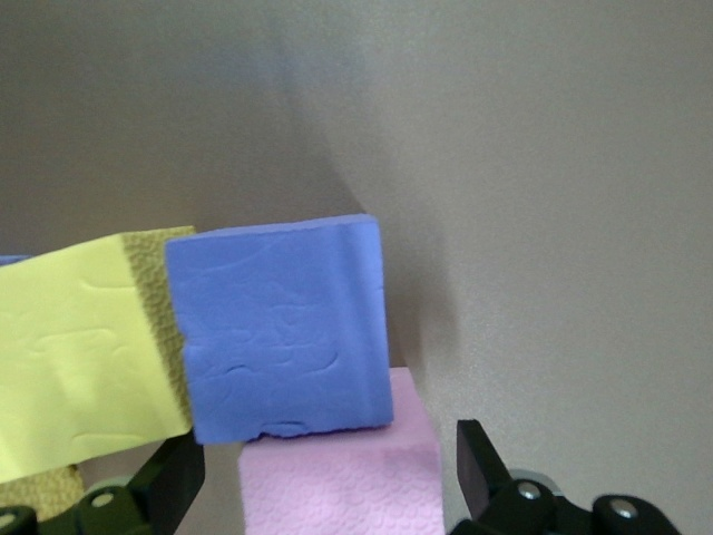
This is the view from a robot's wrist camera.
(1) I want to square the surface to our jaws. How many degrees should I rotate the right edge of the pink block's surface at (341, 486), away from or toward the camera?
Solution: 0°
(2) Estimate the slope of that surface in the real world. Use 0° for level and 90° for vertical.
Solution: 4°
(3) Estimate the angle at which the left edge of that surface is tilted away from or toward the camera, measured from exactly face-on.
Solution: 1° away from the camera
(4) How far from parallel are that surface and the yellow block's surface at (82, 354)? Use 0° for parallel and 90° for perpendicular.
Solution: 3°
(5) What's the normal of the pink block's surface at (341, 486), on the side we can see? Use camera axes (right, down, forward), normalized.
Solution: x=0.01, y=0.05, z=-1.00
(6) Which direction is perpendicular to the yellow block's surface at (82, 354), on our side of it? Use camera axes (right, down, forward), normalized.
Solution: x=0.02, y=0.10, z=-0.99
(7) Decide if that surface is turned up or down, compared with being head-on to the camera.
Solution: down
